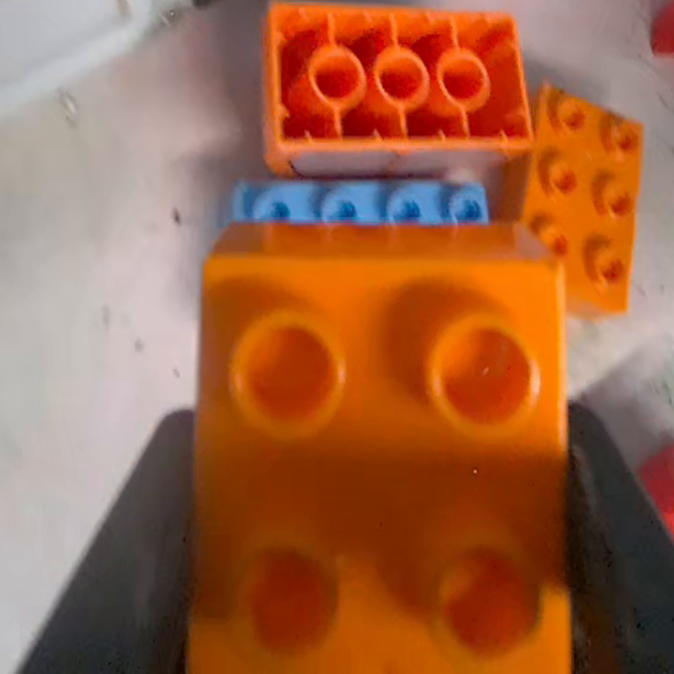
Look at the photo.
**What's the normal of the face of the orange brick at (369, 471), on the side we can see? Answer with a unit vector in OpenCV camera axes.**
[-0.01, 0.22, -0.98]

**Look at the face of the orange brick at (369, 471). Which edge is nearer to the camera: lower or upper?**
Upper.

